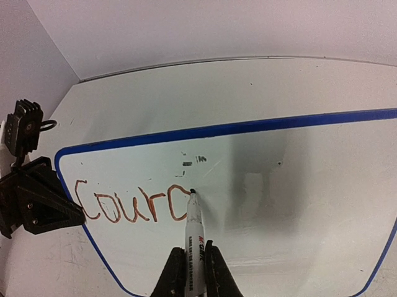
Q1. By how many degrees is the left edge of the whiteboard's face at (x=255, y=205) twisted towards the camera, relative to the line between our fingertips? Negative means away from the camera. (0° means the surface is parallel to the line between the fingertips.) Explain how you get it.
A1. Normal (right, down, forward): (-0.19, 0.39, -0.90)
Line between the fingertips: (1.00, -0.01, 0.02)
Result: -13

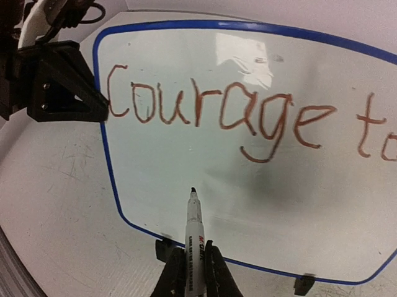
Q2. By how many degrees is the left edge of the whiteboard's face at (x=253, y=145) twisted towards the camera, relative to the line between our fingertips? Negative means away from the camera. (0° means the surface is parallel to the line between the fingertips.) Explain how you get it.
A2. Normal (right, down, forward): (-0.34, 0.45, -0.82)
Line between the fingertips: (1.00, -0.01, 0.02)
Result: -21

